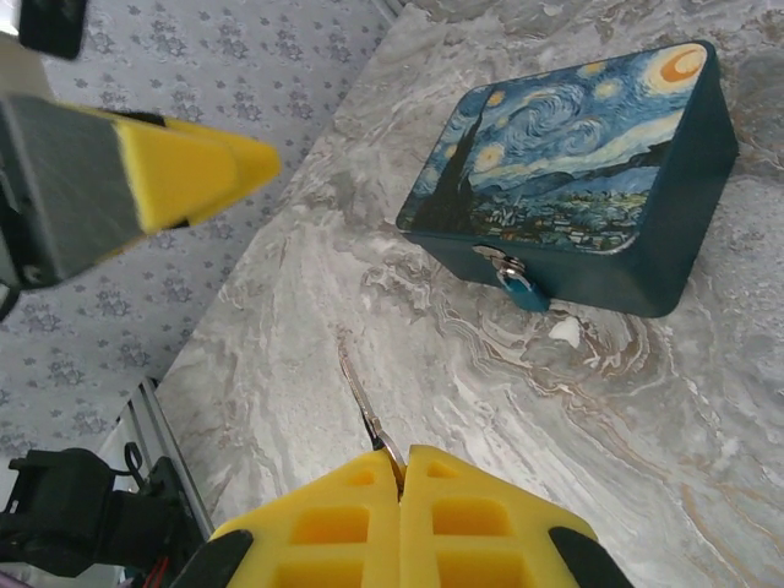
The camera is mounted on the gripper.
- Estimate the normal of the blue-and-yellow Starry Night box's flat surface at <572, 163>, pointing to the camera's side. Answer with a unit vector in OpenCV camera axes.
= (-0.65, -0.45, -0.62)
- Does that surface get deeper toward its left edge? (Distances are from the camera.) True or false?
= True
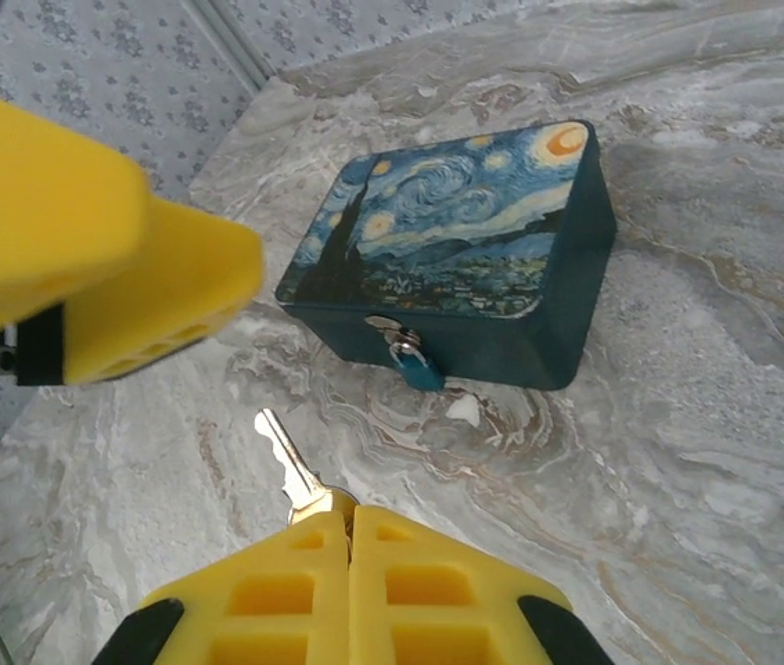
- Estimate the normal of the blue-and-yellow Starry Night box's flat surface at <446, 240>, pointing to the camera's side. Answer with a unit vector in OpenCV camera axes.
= (-0.46, -0.53, -0.71)
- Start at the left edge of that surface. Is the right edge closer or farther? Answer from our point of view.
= Closer
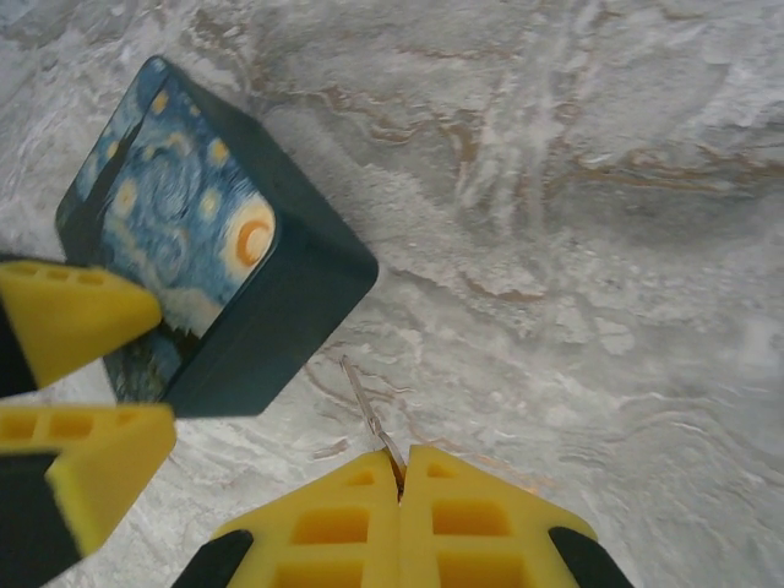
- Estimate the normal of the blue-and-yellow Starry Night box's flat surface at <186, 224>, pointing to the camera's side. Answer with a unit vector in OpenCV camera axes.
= (-0.53, -0.16, -0.83)
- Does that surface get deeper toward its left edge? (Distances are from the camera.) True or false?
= True
